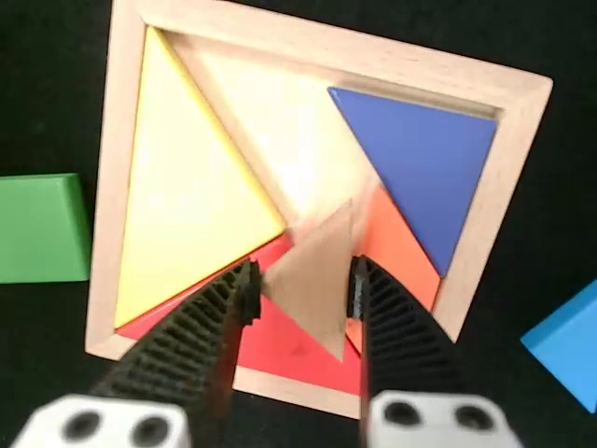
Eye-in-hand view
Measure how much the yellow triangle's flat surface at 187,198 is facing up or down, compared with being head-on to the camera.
14 deg down
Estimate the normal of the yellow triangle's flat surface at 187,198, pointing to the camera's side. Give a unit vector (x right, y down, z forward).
x=-0.03, y=0.28, z=-0.96
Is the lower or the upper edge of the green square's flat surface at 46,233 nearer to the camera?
upper
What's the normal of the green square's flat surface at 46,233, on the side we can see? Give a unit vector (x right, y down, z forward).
x=-0.03, y=0.30, z=-0.95
